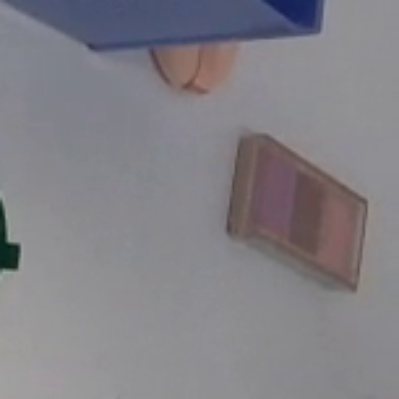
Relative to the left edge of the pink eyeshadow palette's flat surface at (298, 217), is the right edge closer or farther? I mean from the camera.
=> farther
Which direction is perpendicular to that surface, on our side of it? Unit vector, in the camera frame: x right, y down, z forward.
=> [0.88, 0.01, -0.47]
